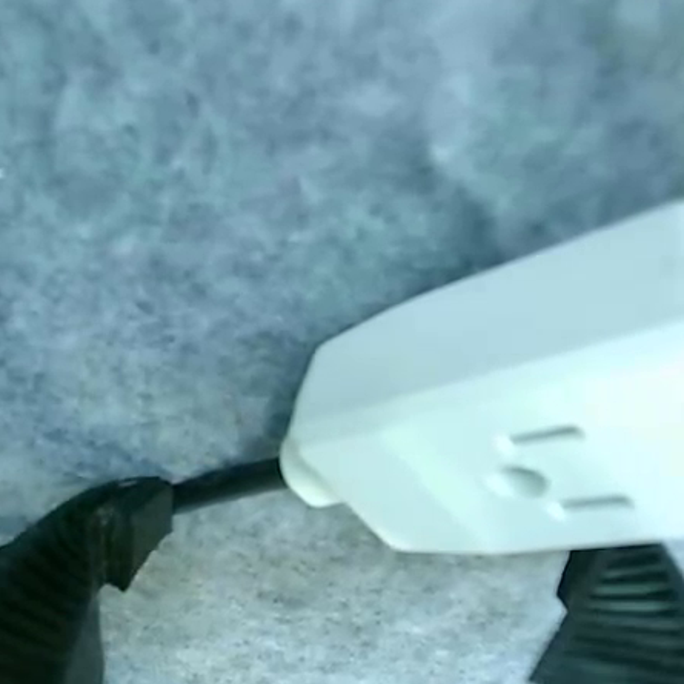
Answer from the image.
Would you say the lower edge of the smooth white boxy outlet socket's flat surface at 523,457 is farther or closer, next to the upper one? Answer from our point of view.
farther
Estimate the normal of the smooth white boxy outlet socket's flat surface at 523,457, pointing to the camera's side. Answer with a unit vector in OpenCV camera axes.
(-0.16, 0.69, -0.71)
